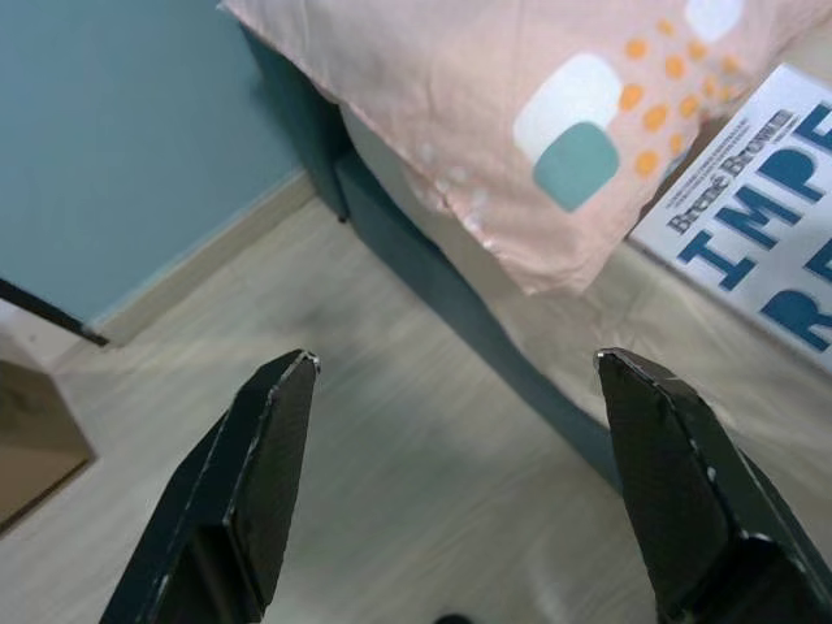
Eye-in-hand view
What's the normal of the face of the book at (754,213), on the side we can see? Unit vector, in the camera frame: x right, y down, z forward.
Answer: x=-0.44, y=-0.16, z=-0.88
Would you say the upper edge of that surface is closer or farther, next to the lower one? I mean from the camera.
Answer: farther
